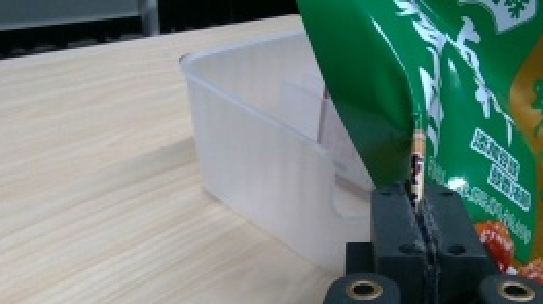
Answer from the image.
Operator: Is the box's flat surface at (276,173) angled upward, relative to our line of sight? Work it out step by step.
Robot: Normal (right, down, forward): [-0.70, 0.45, -0.55]
Result: No
